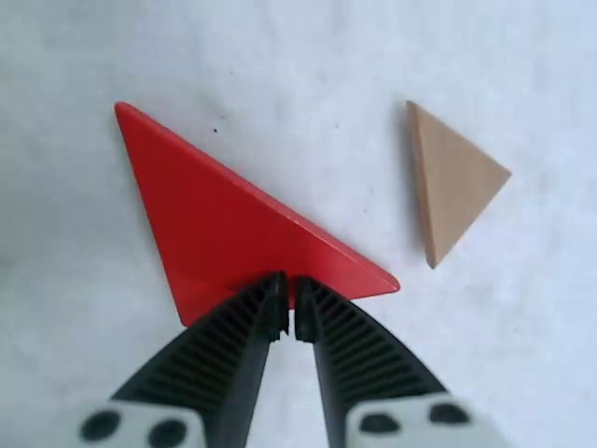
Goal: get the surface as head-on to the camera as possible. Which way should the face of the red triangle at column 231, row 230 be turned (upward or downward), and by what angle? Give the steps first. Normal (right, down, forward): (-0.05, 0.29, -0.96)
Result: Turn it 18 degrees upward
